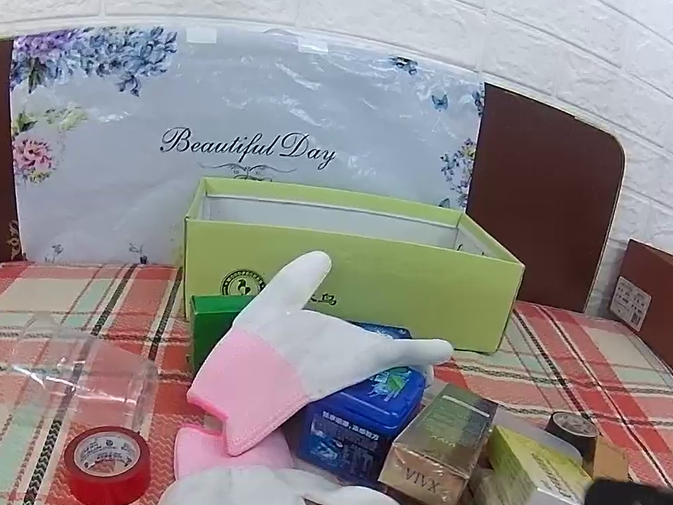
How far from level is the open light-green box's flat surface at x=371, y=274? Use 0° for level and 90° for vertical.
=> 88 degrees
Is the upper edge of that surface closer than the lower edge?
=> yep
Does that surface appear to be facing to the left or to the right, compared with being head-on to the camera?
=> right
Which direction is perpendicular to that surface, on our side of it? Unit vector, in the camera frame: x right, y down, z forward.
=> (0.13, 0.37, -0.92)
